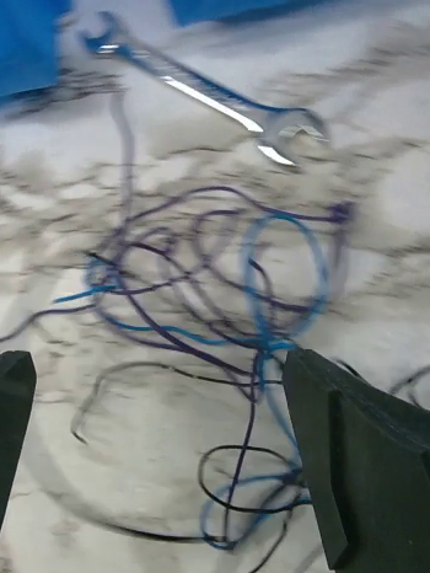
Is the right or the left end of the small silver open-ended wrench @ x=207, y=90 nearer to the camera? The right end.
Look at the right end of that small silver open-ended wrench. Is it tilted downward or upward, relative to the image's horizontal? Downward.
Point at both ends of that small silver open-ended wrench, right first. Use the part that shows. x=320, y=155 and x=85, y=22
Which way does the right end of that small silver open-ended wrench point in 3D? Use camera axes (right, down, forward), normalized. x=0.79, y=0.56, z=-0.23
